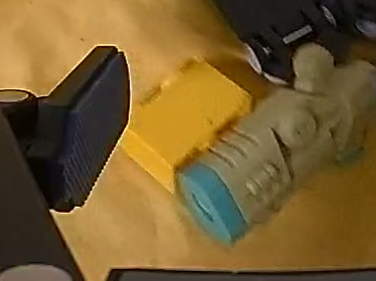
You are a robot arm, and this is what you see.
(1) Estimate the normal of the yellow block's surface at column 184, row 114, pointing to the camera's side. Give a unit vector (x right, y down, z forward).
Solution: x=0.00, y=-0.44, z=-0.90
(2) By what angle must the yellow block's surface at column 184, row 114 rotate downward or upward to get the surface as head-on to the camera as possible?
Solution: Turn it 28 deg downward.
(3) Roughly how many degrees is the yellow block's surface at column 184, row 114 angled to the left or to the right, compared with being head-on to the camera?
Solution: 1 deg to the left.
